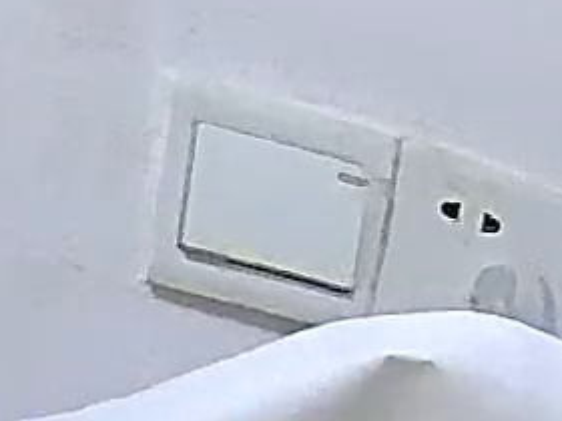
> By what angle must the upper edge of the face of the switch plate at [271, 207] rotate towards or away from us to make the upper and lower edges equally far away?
Turn it away from us by 3 degrees.
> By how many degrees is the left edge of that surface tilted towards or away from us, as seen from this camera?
Towards us by 13 degrees.
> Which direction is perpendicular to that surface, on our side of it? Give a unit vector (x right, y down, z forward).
x=0.23, y=0.05, z=-0.97
